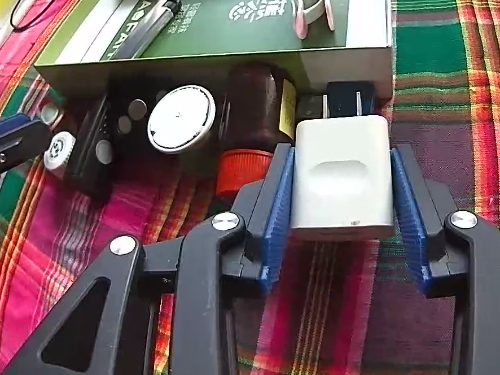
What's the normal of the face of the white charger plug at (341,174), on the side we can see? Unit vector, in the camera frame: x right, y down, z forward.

[-0.31, -0.27, -0.91]

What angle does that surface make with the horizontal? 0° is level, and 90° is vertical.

7°

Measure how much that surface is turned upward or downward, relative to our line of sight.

Upward by 18°

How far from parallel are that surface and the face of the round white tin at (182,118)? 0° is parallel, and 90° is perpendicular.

8°

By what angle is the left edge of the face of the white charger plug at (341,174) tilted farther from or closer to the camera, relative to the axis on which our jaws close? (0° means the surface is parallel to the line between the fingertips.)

Farther from the camera by 5°

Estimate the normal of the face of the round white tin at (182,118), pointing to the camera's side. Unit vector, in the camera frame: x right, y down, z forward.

[-0.34, -0.40, -0.85]

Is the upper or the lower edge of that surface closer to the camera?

The lower edge

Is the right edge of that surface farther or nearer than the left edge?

Nearer

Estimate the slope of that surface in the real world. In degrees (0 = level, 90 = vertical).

2°

